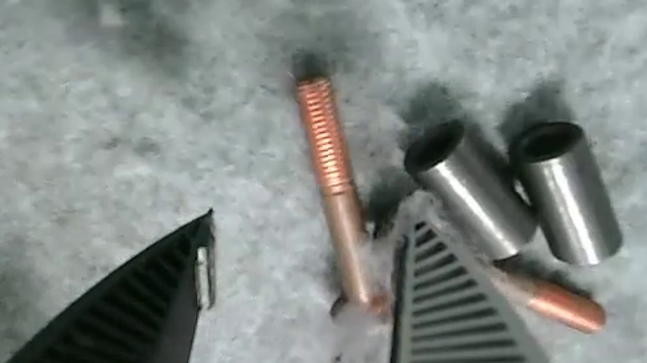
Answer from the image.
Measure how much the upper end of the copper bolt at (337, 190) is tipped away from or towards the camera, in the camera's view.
towards by 29 deg

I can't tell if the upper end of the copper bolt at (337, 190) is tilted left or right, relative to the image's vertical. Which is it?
left

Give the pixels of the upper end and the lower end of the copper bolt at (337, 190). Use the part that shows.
(310, 79) and (364, 307)

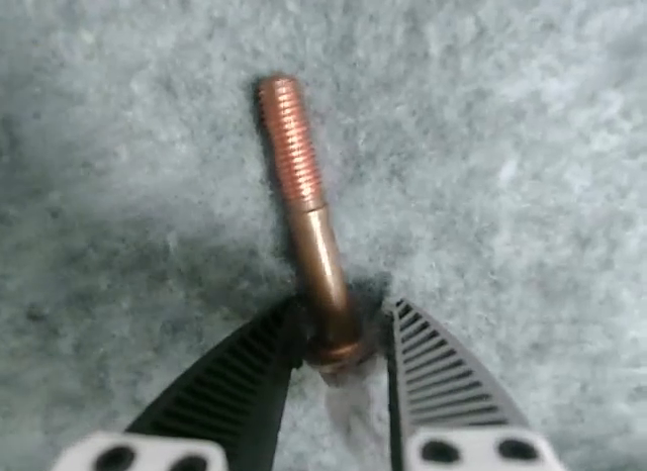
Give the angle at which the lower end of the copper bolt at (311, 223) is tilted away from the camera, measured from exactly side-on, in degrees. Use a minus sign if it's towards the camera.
13

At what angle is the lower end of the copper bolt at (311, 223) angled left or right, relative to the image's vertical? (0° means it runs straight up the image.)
right by 13 deg

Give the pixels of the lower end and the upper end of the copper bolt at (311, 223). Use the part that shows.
(345, 365) and (276, 76)

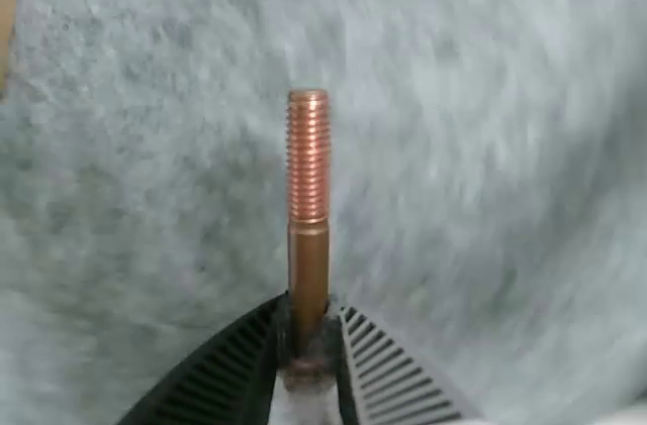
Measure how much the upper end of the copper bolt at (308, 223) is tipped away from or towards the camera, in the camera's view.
towards by 19 deg

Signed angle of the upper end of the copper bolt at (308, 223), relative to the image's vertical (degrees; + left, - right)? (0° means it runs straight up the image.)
0

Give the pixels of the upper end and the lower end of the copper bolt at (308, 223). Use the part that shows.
(307, 90) and (308, 355)

